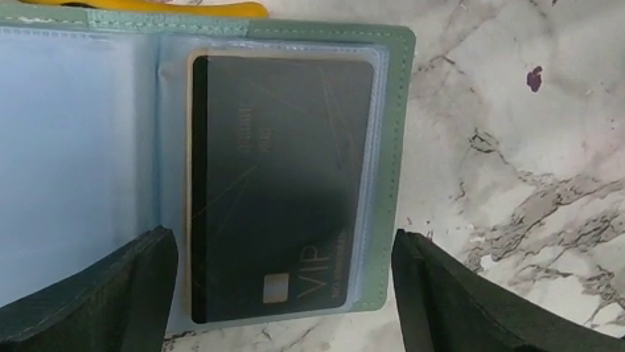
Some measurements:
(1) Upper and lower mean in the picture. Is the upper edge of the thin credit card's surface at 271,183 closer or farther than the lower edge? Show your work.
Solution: Normal (right, down, forward): (0.33, 0.33, -0.89)
Result: Closer.
